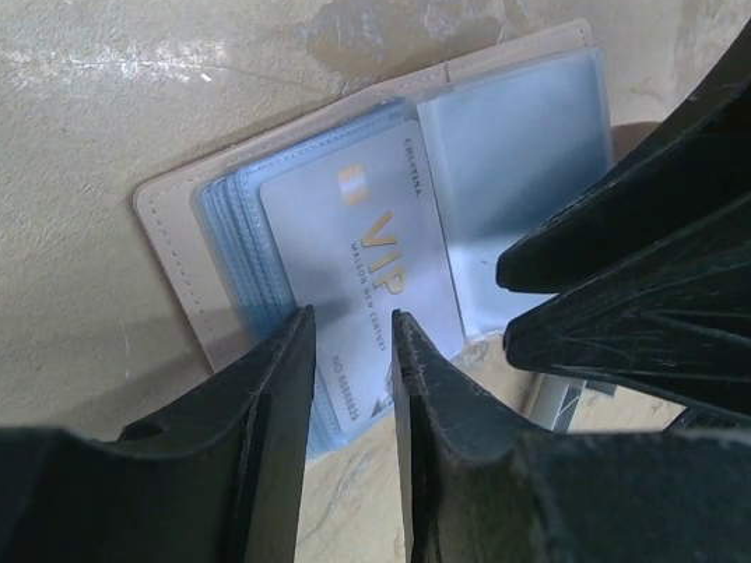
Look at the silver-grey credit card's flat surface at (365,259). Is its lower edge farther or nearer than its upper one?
Farther.
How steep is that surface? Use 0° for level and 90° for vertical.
2 degrees.
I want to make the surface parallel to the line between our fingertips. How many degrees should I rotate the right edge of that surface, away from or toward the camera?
Turn it toward the camera by 36 degrees.
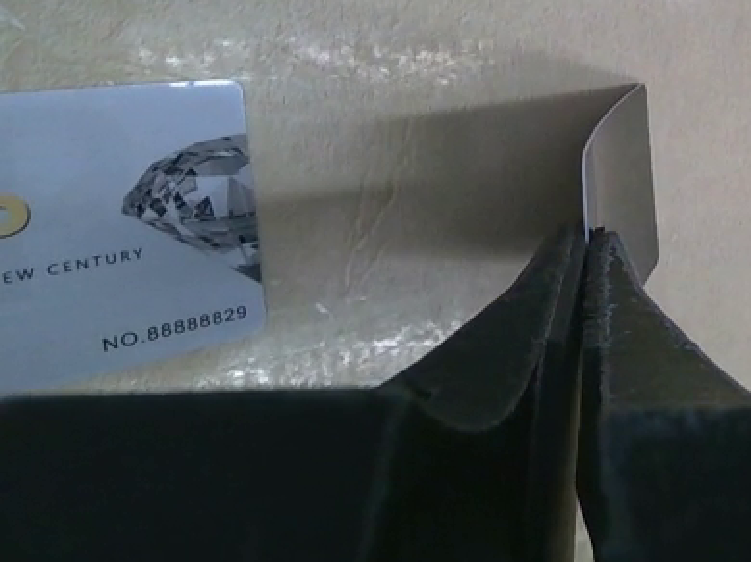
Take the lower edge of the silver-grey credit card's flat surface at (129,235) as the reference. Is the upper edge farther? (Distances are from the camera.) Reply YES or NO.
NO
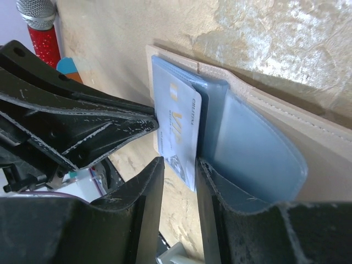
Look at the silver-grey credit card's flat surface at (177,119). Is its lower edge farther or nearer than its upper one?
Farther.
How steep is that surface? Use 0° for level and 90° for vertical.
6 degrees.
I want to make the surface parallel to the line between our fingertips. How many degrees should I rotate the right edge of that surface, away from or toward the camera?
Turn it away from the camera by 57 degrees.
